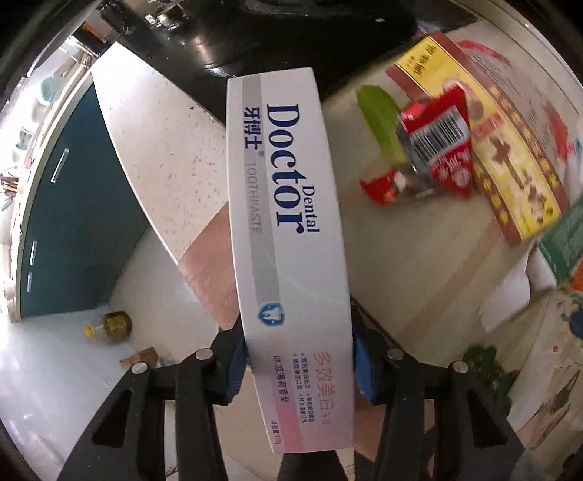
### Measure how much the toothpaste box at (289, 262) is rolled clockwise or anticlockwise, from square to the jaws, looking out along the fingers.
Anticlockwise by 6°

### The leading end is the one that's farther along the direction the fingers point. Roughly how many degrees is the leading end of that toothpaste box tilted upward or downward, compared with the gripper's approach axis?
Up by 74°

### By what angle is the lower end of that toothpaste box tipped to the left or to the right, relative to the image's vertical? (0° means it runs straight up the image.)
Right by 5°

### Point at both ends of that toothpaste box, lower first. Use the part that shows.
(309, 453) and (274, 69)

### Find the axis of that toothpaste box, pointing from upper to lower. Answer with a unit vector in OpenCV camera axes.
[0.09, 0.99, -0.06]

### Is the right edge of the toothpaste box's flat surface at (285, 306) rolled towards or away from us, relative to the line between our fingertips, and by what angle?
Towards by 1°

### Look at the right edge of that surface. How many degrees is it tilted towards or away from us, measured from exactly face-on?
Towards by 3°

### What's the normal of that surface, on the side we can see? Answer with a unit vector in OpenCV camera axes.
[-0.03, -0.07, -1.00]

